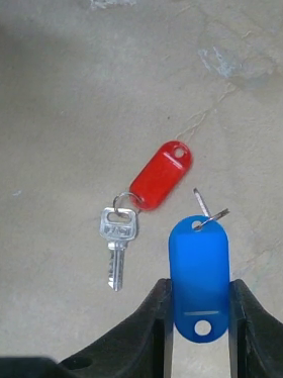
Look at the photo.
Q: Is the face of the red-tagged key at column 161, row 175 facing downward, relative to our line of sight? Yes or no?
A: no
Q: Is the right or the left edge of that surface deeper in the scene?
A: the left edge
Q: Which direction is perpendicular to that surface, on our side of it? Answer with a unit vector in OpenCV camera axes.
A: (-0.21, -0.13, -0.97)
